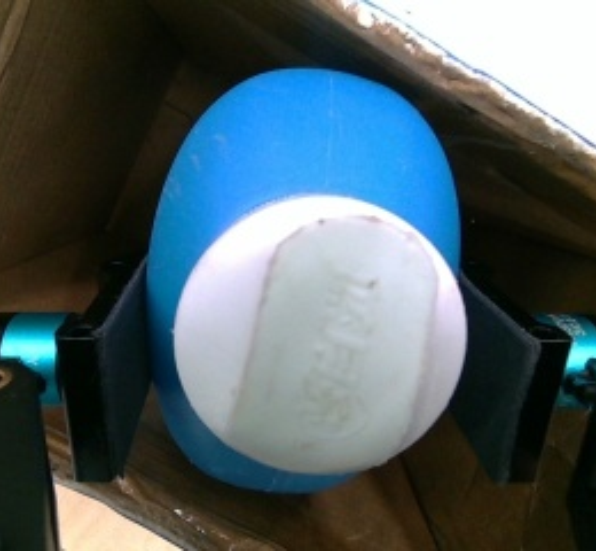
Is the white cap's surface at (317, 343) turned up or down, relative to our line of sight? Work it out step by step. Normal (right, down, forward): (0.05, 0.24, -0.97)
Result: Down
